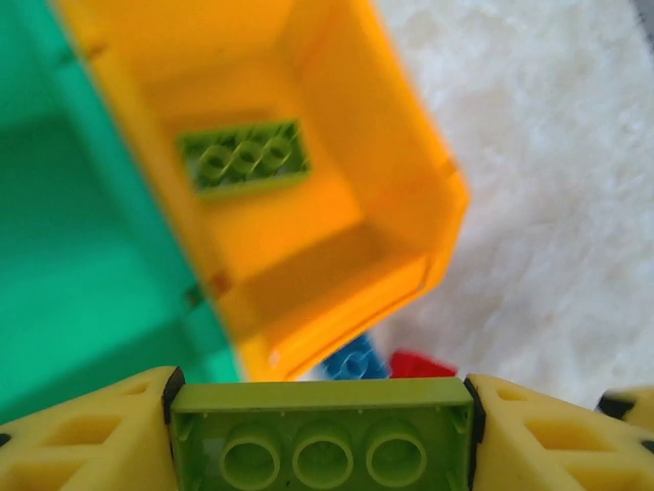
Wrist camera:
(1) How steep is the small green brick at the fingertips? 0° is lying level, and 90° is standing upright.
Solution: 22 degrees.
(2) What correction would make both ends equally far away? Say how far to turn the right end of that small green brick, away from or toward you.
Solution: Turn it away from me by 1 degree.
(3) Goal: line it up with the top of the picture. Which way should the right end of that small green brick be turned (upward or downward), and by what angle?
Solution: Turn it down by 1 degree.
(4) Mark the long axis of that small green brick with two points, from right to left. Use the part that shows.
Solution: (477,433) and (167,439)
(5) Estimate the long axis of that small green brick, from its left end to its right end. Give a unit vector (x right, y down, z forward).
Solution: (1.00, -0.03, 0.00)
